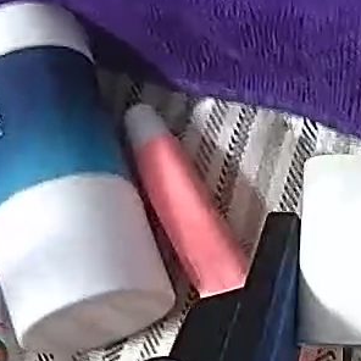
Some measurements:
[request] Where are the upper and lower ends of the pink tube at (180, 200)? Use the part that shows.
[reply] (135, 105) and (229, 292)
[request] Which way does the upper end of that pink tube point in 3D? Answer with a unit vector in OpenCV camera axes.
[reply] (-0.38, -0.77, 0.51)
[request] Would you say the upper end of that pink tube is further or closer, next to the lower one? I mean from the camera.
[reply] Further
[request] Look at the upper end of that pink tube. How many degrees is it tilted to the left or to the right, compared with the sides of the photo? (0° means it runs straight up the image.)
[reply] 27 degrees left
